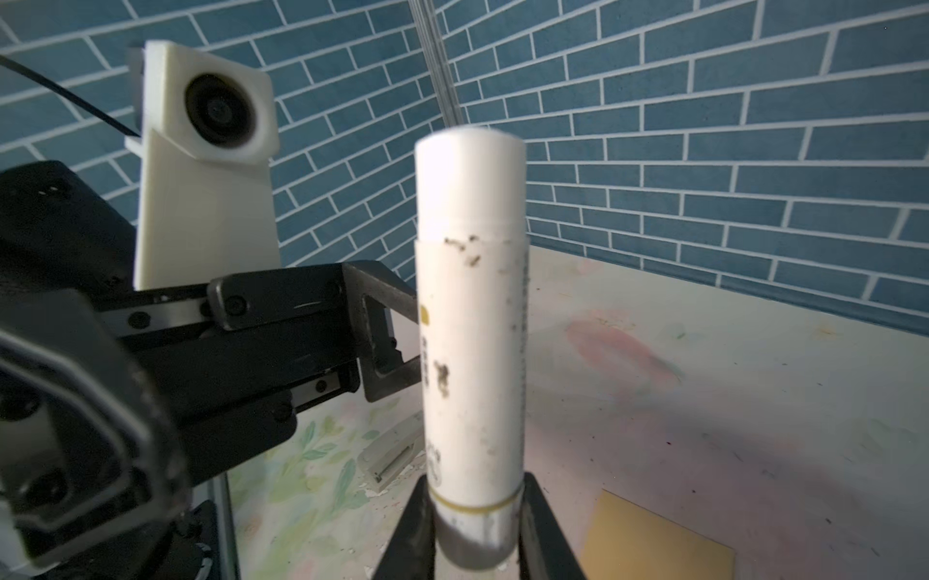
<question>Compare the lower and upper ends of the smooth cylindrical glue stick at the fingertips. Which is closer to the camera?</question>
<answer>Upper.</answer>
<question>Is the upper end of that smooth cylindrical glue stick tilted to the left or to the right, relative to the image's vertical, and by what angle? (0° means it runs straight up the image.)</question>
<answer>Left by 1 deg.</answer>
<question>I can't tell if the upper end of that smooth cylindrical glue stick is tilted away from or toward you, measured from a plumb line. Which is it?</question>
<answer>Away.</answer>
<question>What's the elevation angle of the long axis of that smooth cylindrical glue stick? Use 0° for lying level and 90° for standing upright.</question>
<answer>62 deg.</answer>
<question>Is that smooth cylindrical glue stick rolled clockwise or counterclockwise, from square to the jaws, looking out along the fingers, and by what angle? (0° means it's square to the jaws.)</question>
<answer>CCW by 1 deg.</answer>
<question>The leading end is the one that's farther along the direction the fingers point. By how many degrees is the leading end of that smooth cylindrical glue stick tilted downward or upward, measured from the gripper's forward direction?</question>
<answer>Up by 75 deg.</answer>
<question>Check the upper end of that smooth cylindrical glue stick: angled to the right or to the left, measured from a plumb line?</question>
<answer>Right.</answer>
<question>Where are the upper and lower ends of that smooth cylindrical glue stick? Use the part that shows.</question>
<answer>(469,127) and (478,569)</answer>
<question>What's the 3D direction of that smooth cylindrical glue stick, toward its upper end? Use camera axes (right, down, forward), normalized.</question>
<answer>(-0.03, -0.99, -0.17)</answer>
